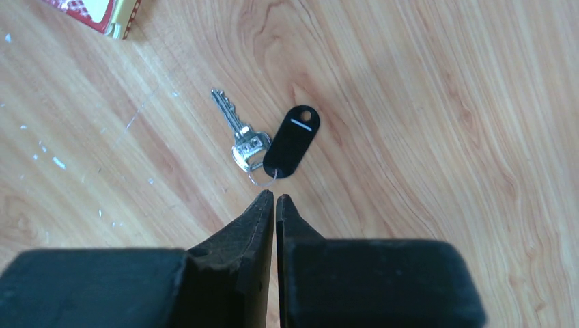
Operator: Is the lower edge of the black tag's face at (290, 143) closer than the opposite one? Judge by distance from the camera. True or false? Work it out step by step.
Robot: Normal (right, down, forward): [0.07, 0.31, -0.95]
Result: false
